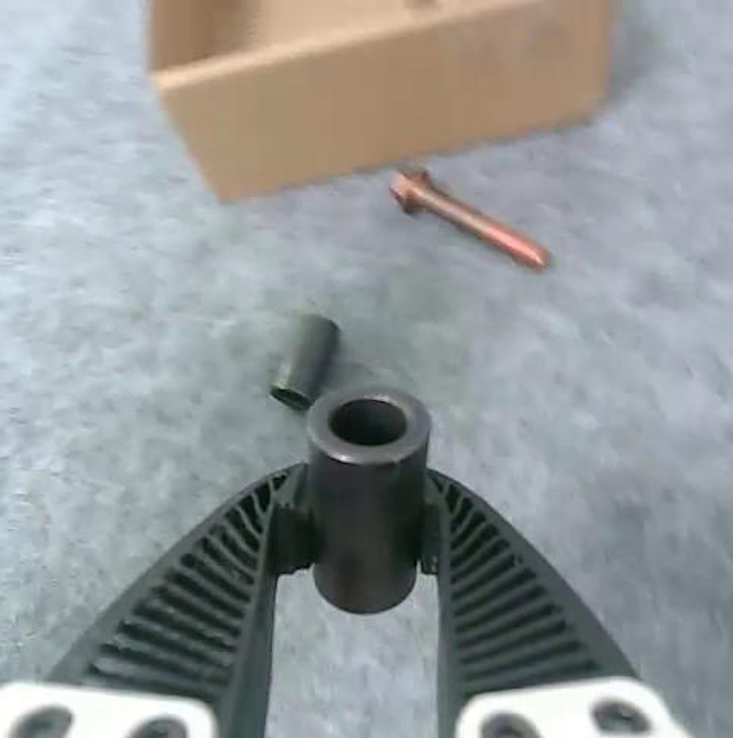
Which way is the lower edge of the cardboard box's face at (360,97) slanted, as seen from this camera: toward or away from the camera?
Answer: Away from the camera
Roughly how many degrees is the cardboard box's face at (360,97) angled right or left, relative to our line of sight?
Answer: Right by 6 deg
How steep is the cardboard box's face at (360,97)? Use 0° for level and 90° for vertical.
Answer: 90 deg
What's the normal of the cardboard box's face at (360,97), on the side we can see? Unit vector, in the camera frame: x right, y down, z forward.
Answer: (0.10, 0.86, -0.51)
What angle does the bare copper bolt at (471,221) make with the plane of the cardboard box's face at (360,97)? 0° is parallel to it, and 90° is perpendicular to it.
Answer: 46 deg
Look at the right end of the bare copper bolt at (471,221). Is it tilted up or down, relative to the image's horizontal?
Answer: Down
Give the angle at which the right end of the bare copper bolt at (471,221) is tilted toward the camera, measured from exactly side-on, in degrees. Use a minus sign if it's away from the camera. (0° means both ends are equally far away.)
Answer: 22
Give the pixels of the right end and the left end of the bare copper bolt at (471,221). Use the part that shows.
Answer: (548,263) and (395,178)
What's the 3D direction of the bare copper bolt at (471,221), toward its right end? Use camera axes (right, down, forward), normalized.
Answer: (0.76, 0.52, -0.39)
